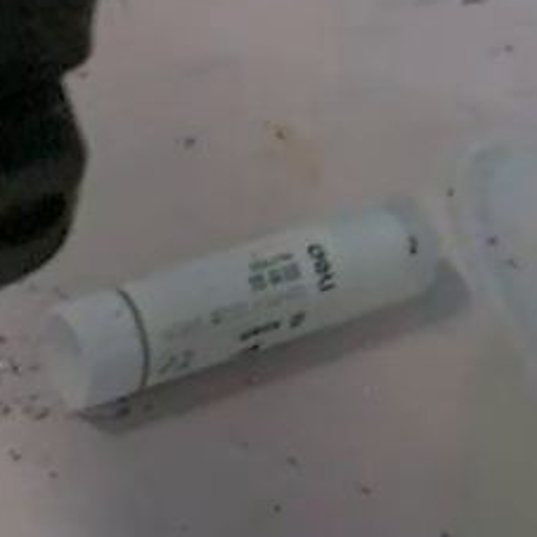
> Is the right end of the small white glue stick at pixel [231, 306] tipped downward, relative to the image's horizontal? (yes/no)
No
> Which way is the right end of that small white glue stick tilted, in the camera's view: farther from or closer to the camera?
Farther from the camera
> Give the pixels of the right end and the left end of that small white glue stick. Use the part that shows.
[428, 235] and [49, 371]
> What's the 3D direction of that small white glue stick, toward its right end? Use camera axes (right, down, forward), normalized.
(0.84, -0.27, 0.48)
